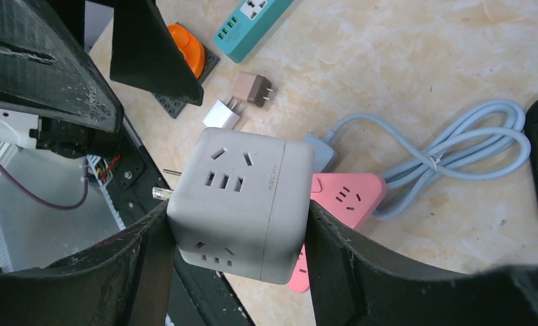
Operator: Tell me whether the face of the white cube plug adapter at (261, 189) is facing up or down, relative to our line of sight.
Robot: up
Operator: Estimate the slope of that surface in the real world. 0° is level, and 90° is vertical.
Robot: 41 degrees
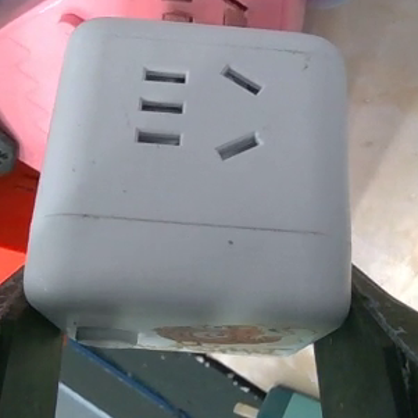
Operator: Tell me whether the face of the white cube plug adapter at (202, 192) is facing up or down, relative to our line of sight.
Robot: up
